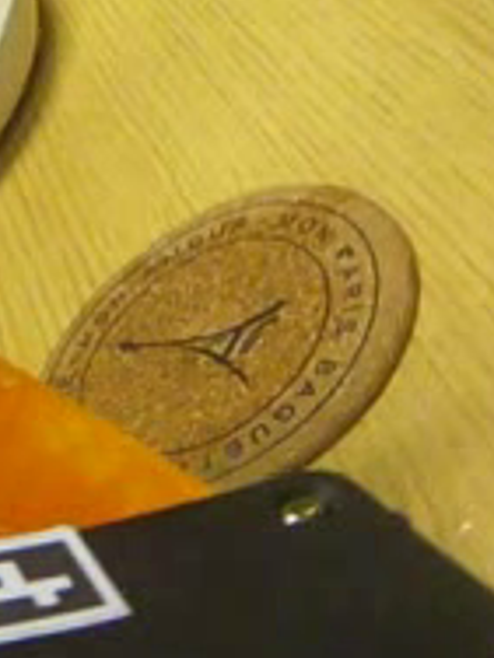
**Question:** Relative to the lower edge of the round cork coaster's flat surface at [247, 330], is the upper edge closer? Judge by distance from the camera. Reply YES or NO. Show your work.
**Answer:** Normal (right, down, forward): x=-0.52, y=-0.49, z=-0.70
Result: NO

